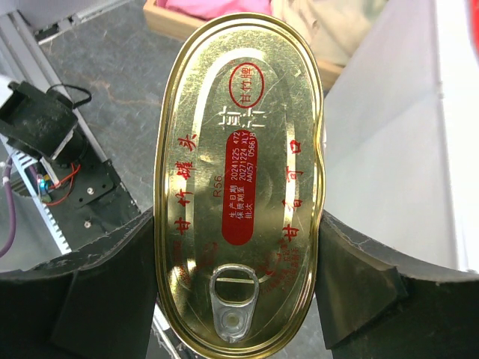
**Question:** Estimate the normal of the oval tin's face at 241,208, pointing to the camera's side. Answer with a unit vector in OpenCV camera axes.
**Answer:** (-0.06, -0.05, -1.00)

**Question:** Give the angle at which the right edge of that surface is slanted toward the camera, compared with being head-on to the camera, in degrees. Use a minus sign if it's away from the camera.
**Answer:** 3

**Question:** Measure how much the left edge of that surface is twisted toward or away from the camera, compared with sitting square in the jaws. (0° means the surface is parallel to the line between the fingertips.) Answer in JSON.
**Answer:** {"direction": "away", "degrees": 4}

